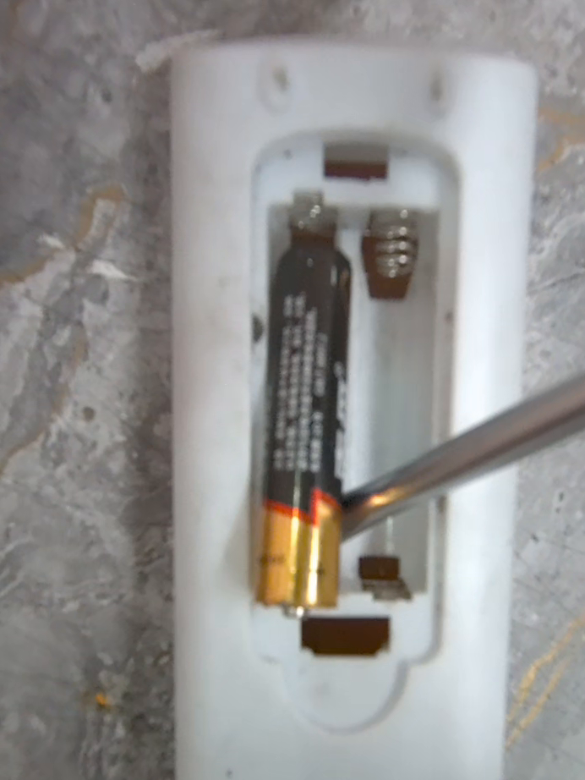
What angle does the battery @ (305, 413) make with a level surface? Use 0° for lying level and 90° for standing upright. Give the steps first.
Ends: upper (317, 194); lower (294, 614)
Axis, lower to upper (right, down, forward): [0.06, -0.97, 0.22]
Up: [0.17, -0.06, -0.98]
Result: 9°
